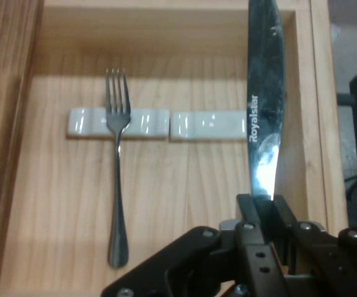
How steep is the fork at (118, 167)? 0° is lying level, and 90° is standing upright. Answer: 3°.
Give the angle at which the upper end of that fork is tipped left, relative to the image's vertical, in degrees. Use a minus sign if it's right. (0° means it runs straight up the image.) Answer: 0
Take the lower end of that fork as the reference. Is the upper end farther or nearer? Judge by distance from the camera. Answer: Farther.
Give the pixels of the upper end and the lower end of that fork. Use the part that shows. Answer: (117, 69) and (117, 267)
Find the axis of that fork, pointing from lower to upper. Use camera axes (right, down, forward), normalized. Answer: [-0.04, -0.97, 0.26]
